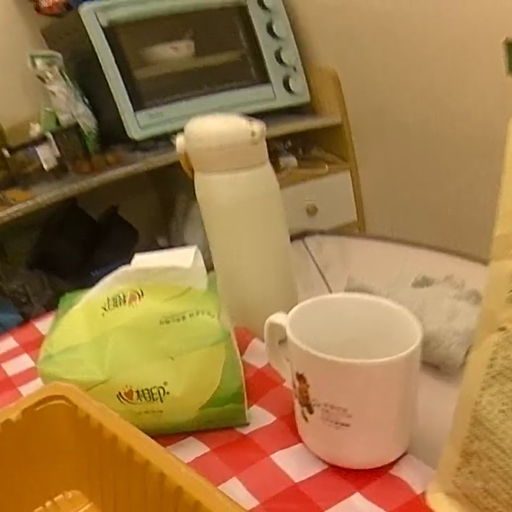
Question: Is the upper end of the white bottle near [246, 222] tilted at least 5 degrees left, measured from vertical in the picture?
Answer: Yep

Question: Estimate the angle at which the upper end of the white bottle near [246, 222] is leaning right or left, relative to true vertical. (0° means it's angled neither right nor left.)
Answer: 1 degree left

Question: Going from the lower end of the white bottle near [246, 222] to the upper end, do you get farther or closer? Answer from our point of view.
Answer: Closer

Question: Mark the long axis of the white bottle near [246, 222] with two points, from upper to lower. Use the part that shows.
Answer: [216, 113] and [268, 333]

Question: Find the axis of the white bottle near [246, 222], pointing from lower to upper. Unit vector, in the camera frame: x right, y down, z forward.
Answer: [-0.16, -0.94, -0.29]

